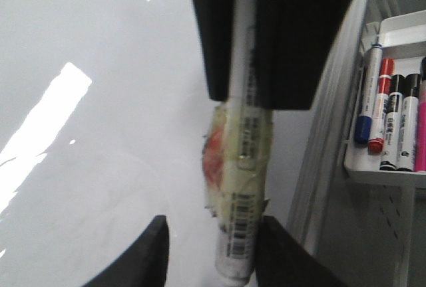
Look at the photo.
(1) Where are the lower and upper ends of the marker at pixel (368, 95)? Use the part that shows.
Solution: (360, 143) and (377, 44)
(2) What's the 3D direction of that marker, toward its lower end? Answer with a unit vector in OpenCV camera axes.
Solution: x=-0.33, y=0.85, z=-0.41
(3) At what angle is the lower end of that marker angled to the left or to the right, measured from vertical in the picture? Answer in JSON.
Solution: {"direction": "left", "degrees": 10}
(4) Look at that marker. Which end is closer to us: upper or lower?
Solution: lower
